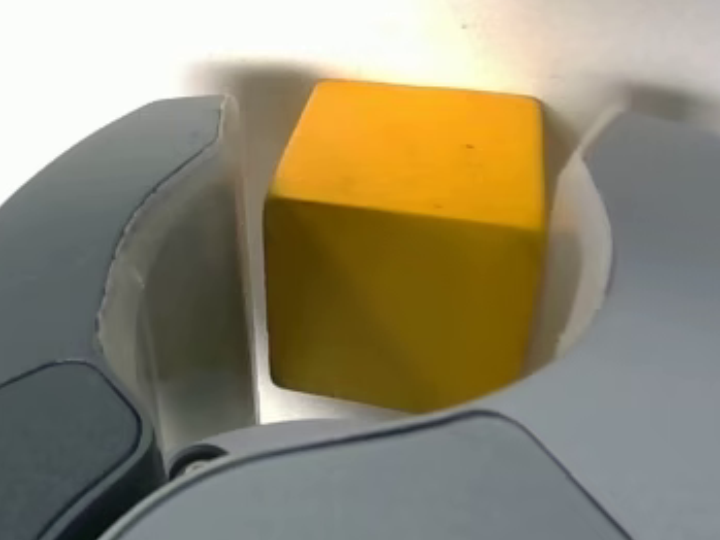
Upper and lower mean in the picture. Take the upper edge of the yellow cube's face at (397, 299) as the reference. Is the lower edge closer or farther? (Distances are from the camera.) farther
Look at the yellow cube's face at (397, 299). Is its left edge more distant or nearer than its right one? more distant
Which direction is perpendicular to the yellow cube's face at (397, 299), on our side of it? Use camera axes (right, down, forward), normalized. x=-0.17, y=0.52, z=-0.84
